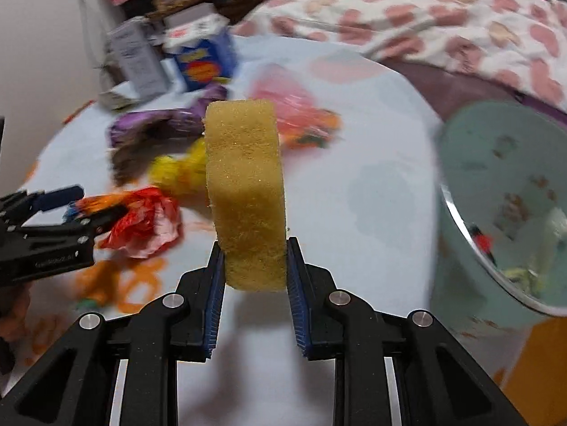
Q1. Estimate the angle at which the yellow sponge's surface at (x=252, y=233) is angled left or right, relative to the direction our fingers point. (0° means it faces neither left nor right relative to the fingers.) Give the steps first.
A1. Normal (right, down, forward): (0.08, 0.47, -0.88)
Fingers: (-0.11, -0.37, 0.92)
Result: left by 1°

